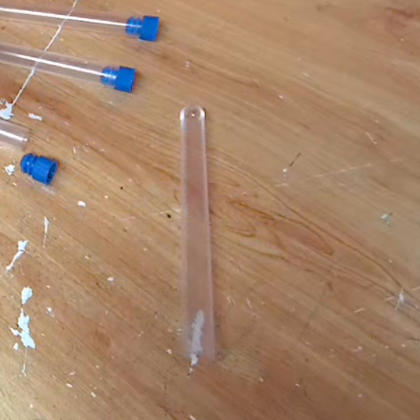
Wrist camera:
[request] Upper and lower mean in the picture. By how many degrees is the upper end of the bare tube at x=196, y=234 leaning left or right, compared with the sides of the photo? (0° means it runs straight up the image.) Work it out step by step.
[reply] Ends: upper x=192, y=107; lower x=200, y=368
Result: Left by 2 deg
